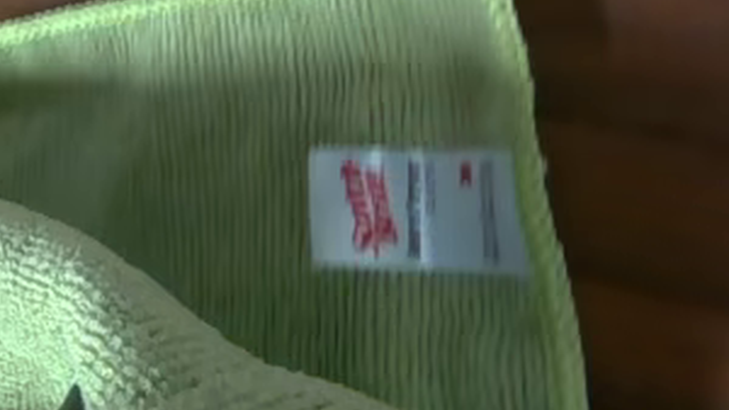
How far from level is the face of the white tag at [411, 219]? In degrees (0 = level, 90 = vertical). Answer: 5°
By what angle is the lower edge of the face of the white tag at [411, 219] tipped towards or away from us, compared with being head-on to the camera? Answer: 5° towards
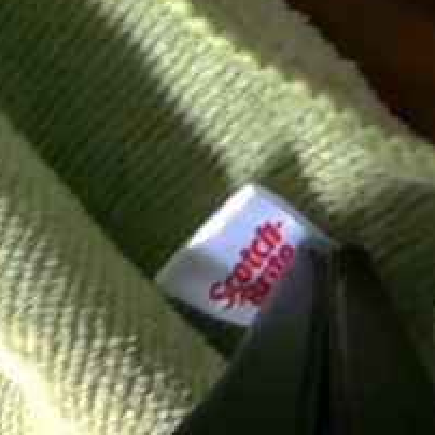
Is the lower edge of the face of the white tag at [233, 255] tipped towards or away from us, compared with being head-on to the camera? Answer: away
